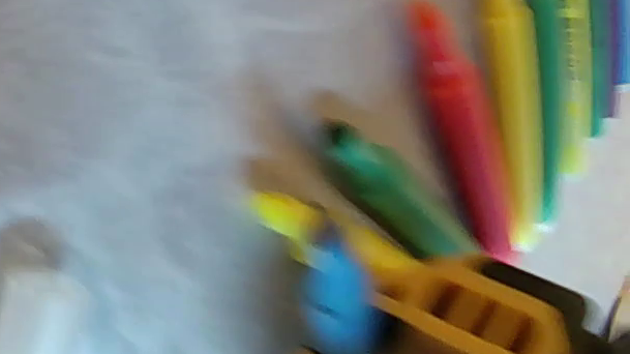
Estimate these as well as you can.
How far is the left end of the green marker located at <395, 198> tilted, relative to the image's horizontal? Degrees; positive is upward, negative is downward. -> 39
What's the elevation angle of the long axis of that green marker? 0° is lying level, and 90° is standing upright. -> 5°.
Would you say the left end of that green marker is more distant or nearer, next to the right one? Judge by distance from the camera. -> Nearer.
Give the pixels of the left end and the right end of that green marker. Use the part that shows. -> <317, 136> and <469, 261>
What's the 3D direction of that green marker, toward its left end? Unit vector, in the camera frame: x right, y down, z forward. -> x=-0.59, y=-0.40, z=-0.71
